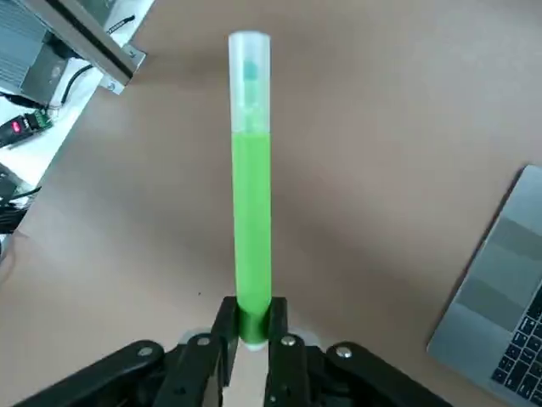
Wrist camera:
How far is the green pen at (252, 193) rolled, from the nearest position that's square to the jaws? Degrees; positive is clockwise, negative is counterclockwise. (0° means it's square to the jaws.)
0
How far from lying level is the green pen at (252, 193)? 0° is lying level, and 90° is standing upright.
16 degrees
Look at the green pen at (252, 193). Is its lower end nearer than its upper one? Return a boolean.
False
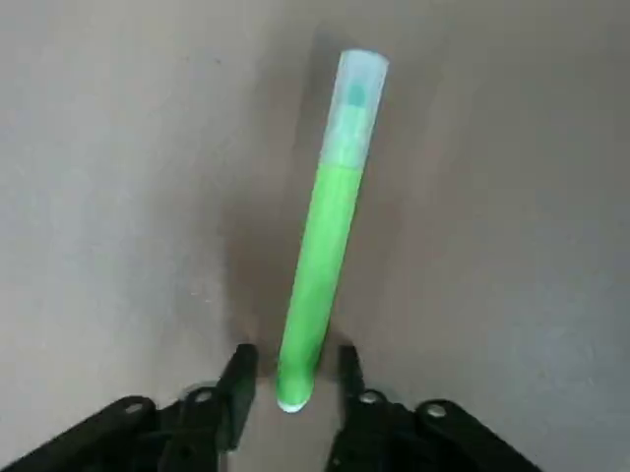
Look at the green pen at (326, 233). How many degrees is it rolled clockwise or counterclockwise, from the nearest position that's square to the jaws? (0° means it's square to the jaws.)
CW by 12 degrees
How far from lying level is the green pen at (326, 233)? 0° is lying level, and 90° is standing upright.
2 degrees
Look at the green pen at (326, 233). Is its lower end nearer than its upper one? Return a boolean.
False
